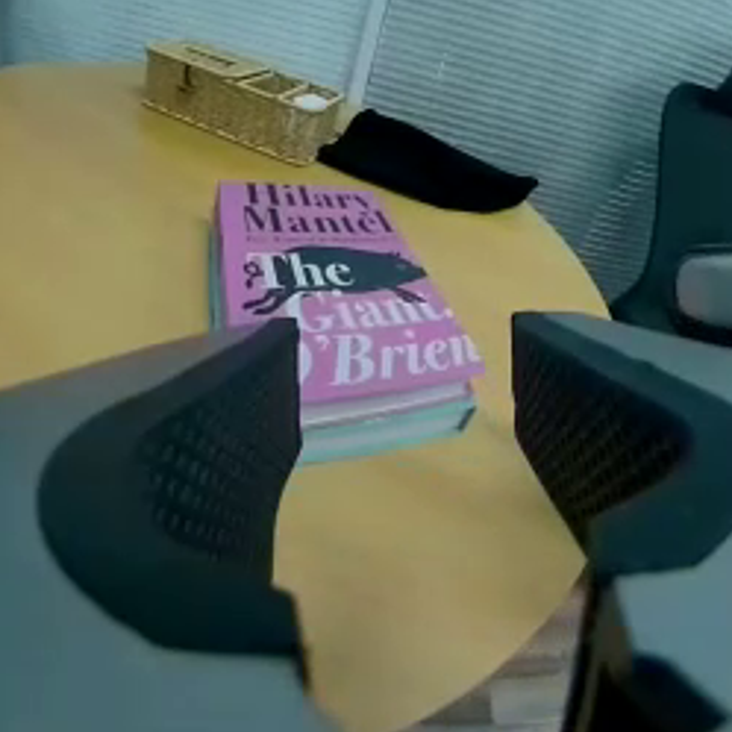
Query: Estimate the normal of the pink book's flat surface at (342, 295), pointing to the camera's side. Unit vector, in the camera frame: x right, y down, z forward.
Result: x=0.23, y=-0.62, z=-0.75
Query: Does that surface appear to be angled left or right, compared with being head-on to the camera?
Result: right
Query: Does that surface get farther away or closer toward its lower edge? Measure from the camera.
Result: closer
